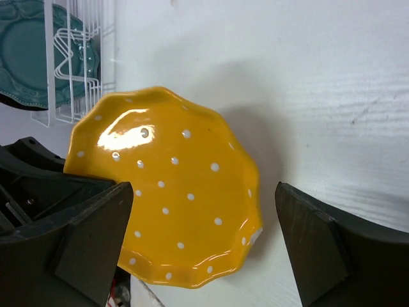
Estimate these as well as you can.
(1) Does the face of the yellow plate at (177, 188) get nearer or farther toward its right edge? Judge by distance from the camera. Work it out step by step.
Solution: Normal (right, down, forward): x=-0.29, y=0.29, z=-0.91
Result: Nearer
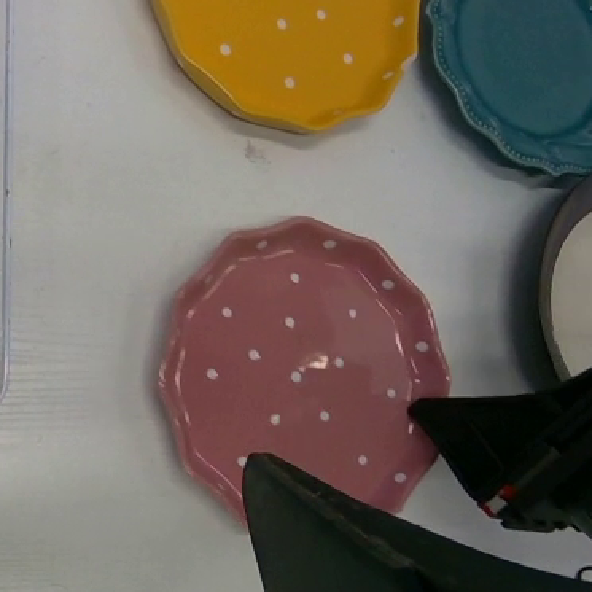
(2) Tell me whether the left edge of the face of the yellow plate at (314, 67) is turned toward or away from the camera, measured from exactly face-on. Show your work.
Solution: Normal (right, down, forward): x=0.51, y=-0.24, z=-0.83
Result: Toward
